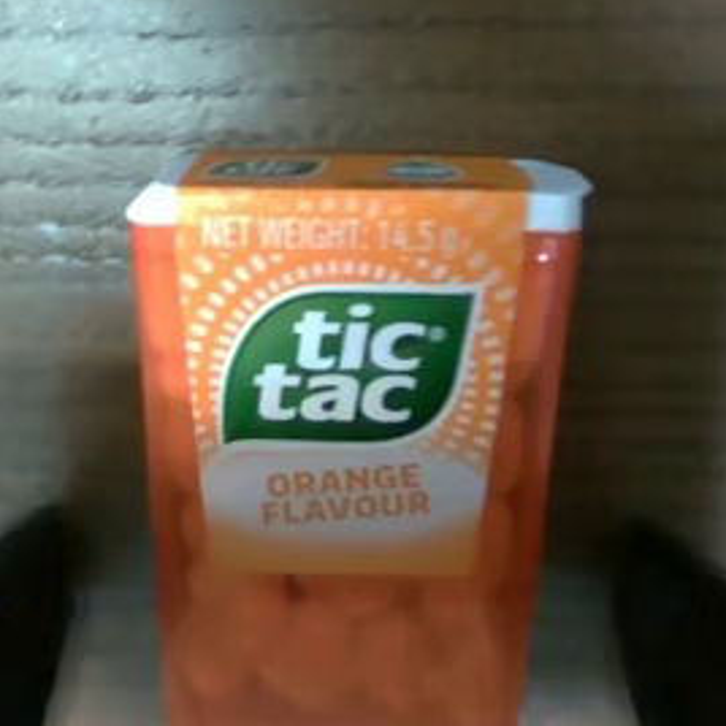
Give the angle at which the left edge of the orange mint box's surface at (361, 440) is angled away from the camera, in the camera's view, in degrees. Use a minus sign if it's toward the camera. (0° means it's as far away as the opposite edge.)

-1

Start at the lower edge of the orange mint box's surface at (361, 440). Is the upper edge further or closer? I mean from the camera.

closer

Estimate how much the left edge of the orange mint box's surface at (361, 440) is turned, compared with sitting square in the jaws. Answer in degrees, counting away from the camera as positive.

-3

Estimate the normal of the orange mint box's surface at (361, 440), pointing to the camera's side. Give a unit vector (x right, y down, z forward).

(0.02, 0.38, -0.93)

